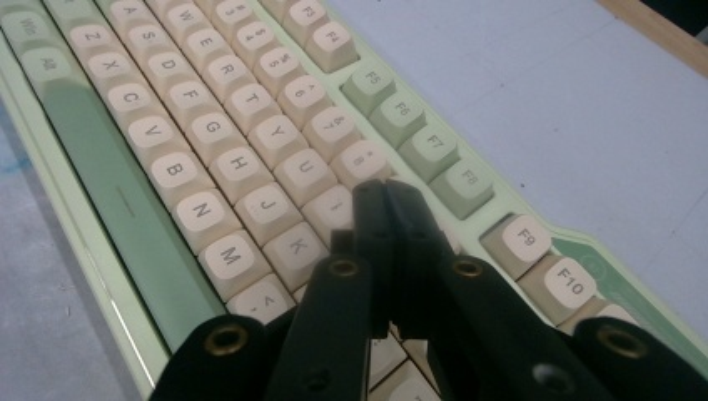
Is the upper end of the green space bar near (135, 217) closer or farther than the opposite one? farther
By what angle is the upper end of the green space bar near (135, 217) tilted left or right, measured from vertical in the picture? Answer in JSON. {"direction": "left", "degrees": 29}
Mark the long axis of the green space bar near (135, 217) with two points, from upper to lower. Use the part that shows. (60, 81) and (199, 334)
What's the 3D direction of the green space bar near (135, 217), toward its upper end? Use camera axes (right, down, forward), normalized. [-0.60, -0.74, 0.31]
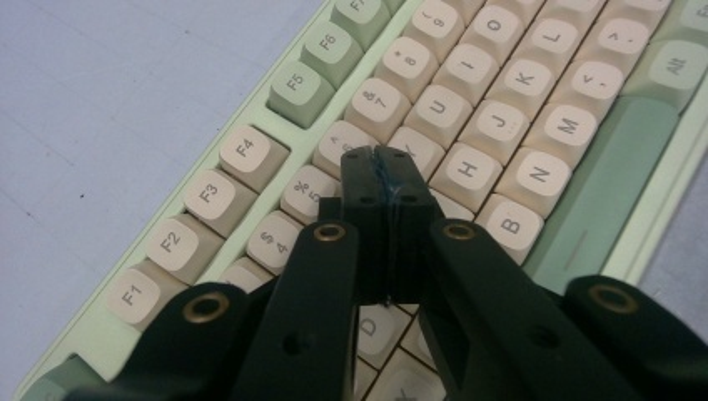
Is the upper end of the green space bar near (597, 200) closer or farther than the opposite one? farther
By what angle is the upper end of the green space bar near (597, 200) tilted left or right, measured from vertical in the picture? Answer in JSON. {"direction": "right", "degrees": 28}
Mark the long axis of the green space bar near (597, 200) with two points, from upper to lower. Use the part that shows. (652, 99) and (549, 289)
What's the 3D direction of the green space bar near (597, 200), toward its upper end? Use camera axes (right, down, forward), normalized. [0.56, -0.81, 0.18]
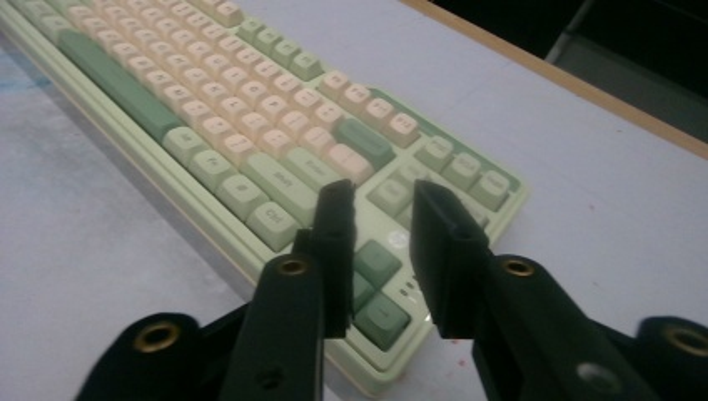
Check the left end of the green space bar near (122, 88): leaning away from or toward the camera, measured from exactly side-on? away
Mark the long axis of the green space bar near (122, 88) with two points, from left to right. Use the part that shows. (62, 33) and (172, 134)
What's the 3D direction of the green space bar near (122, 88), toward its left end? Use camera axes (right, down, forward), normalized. [-0.74, -0.59, 0.31]
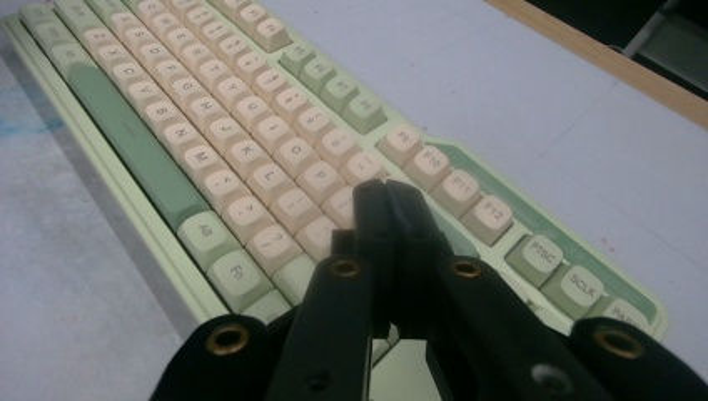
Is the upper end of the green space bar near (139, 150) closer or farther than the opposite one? farther
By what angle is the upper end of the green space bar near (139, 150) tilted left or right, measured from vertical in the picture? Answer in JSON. {"direction": "left", "degrees": 37}
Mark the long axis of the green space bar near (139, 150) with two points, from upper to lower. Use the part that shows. (76, 66) and (192, 220)
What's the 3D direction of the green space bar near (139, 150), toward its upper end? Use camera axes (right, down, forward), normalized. [-0.67, -0.66, 0.34]
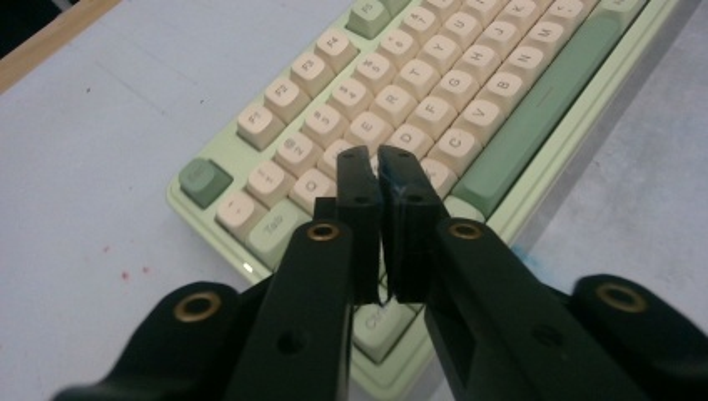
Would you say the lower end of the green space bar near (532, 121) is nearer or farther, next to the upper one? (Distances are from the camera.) nearer
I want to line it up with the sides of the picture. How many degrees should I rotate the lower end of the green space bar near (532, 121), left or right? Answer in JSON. {"turn": "right", "degrees": 38}
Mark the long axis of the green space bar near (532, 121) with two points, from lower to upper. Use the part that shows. (468, 205) and (613, 15)
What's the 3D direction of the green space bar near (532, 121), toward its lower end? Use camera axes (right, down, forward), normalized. [-0.64, 0.74, -0.22]
